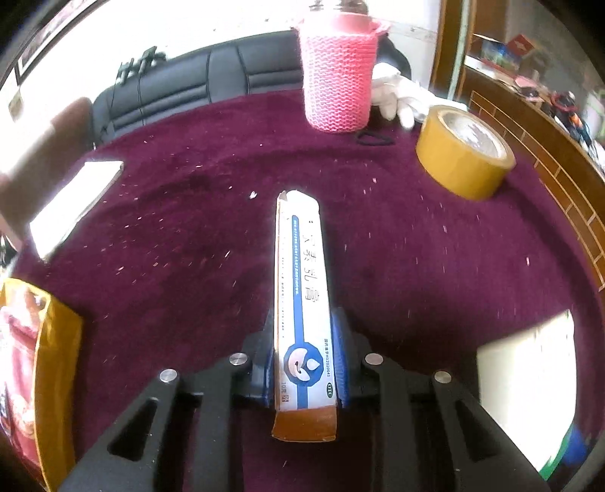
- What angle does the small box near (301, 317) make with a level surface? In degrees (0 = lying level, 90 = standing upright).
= 4 deg
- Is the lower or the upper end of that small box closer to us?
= the lower end
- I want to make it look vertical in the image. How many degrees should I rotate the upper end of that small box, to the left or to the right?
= turn it to the right by 4 deg
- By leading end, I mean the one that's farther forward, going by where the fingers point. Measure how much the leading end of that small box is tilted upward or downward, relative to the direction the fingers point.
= upward by 38 deg
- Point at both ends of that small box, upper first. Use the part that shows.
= (292, 190) and (311, 442)
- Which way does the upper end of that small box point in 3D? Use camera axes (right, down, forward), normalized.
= (-0.07, -0.78, 0.63)
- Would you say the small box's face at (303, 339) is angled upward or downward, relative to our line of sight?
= upward
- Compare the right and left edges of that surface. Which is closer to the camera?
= the left edge
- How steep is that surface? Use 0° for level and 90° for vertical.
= 15 deg
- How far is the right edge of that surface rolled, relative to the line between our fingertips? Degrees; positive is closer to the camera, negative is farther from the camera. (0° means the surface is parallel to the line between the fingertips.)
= -11
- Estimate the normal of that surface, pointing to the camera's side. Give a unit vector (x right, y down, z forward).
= (0.21, -0.63, -0.75)
